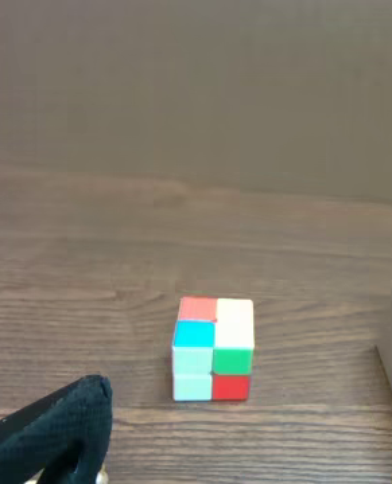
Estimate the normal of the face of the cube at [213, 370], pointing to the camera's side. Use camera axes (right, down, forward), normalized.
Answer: x=-0.08, y=0.52, z=-0.85
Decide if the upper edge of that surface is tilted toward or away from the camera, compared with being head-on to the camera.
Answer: toward
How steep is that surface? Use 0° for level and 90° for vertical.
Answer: 89°
